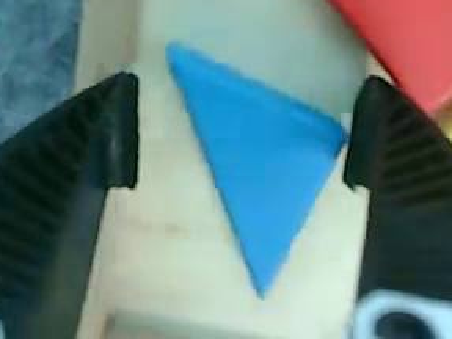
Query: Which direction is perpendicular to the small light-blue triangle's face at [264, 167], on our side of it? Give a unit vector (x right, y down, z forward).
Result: (-0.10, 0.35, -0.93)
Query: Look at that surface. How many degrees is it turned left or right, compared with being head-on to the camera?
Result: left by 3 degrees
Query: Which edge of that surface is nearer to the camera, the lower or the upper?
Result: upper
